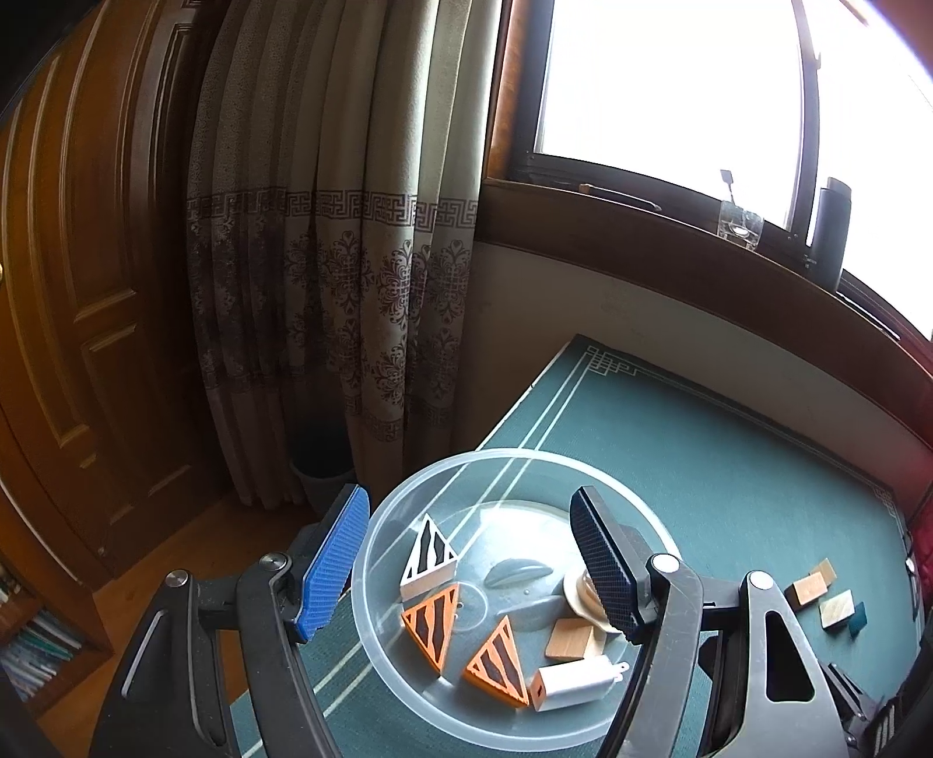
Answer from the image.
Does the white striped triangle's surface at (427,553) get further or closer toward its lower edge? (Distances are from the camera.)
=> Closer
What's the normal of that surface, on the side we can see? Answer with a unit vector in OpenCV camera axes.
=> (0.11, -0.84, -0.53)
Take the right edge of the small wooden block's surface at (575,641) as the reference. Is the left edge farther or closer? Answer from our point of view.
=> Farther
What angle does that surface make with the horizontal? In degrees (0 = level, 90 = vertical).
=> 43 degrees
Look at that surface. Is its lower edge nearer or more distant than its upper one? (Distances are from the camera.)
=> Nearer
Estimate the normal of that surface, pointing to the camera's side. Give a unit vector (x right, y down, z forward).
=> (-0.54, -0.81, -0.21)
